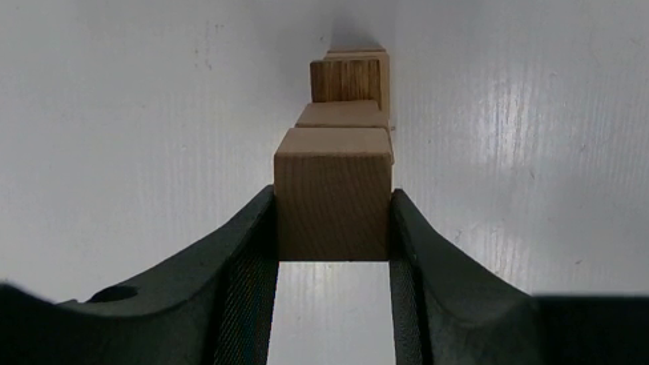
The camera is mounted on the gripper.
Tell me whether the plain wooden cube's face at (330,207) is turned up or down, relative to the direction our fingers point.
up
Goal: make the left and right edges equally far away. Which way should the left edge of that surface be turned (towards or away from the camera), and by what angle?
turn it 3° towards the camera
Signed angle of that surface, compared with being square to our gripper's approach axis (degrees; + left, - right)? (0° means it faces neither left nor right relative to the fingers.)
-1
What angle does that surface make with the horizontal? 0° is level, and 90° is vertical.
5°
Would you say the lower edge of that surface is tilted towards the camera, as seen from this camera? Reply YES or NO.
NO
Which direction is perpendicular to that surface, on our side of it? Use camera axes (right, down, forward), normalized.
x=-0.06, y=0.22, z=-0.97
